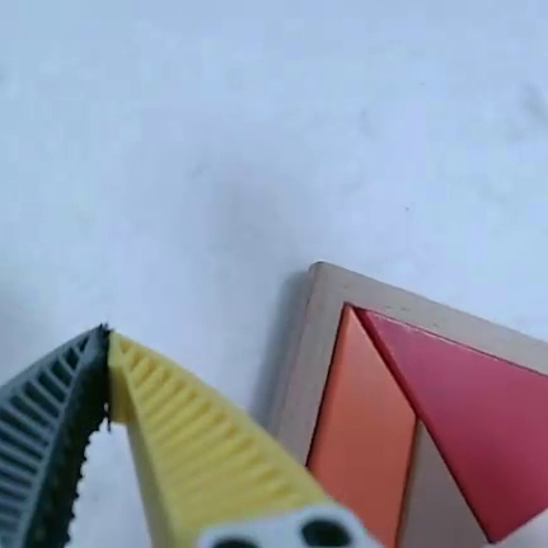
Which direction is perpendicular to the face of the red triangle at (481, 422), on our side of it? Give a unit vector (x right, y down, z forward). (0.32, -0.24, -0.92)
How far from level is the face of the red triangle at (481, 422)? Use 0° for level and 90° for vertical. 1 degree
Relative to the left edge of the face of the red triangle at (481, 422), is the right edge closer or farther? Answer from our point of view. Farther
